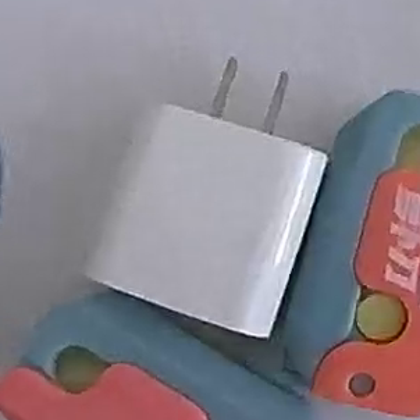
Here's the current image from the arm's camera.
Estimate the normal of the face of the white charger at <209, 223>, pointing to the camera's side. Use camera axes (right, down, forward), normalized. [-0.11, -0.06, -0.99]
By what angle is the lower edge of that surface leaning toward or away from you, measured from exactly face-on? toward by 3 degrees
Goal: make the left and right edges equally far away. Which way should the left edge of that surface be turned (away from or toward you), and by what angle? turn it toward me by 6 degrees
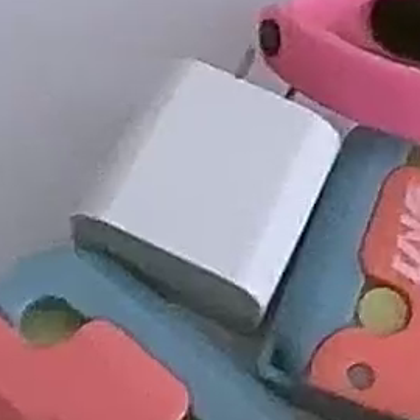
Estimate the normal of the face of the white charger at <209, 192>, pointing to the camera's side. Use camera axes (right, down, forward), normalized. [0.10, -0.40, -0.91]
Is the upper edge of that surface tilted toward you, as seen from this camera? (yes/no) no
